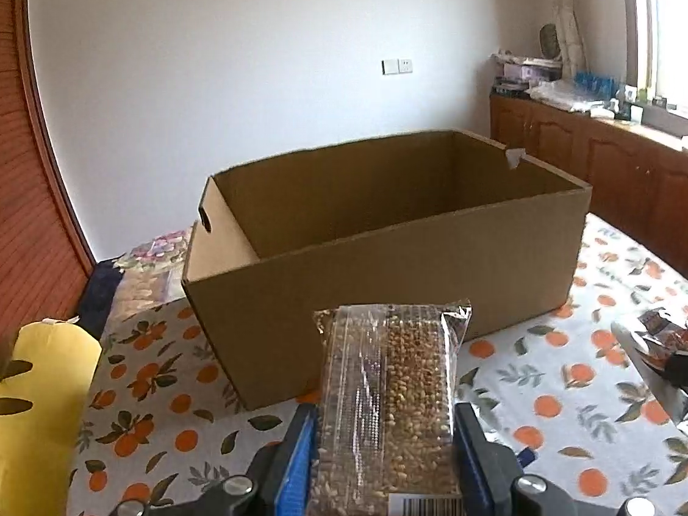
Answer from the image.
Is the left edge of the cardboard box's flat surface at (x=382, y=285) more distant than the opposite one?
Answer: No
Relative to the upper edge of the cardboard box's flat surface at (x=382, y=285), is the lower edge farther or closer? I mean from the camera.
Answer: Farther
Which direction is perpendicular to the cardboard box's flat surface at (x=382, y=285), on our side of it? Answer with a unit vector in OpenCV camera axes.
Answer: [0.27, 0.50, -0.82]
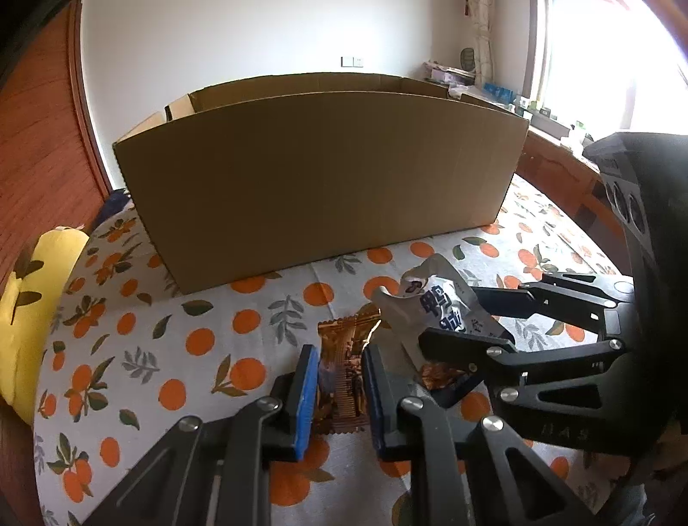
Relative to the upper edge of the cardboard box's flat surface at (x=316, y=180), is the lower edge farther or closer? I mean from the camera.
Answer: Farther
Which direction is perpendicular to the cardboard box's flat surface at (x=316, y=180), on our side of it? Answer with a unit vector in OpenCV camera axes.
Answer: [0.35, 0.69, -0.63]
